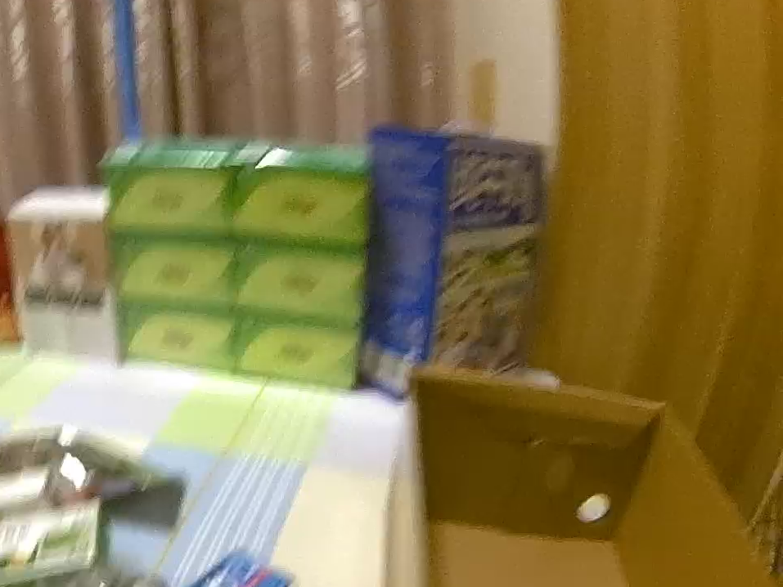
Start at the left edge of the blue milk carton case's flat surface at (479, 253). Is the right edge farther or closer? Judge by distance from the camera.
farther
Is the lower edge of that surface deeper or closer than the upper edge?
deeper
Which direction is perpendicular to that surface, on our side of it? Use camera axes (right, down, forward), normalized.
[0.76, 0.27, -0.59]
